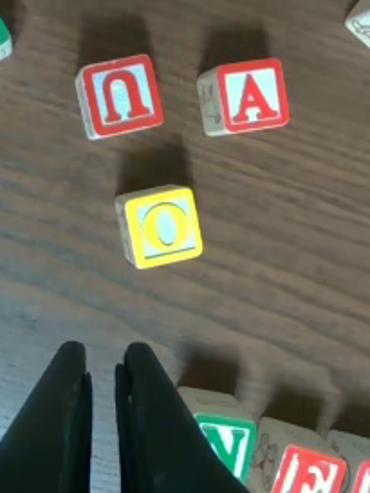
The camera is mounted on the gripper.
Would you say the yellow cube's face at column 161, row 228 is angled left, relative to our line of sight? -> no
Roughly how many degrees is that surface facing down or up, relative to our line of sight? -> 6° down
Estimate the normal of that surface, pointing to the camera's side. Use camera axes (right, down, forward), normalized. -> x=0.26, y=0.13, z=-0.96
